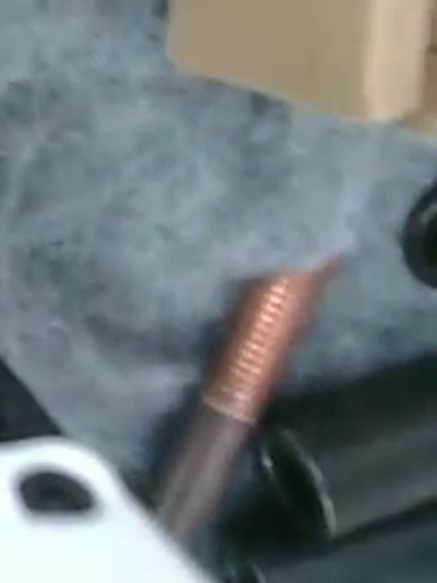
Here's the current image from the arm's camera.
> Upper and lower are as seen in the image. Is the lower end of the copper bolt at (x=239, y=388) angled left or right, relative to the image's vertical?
left
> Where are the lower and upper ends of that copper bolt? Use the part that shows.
(x=169, y=533) and (x=308, y=246)
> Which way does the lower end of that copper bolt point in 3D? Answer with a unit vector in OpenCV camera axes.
(-0.43, 0.90, 0.04)
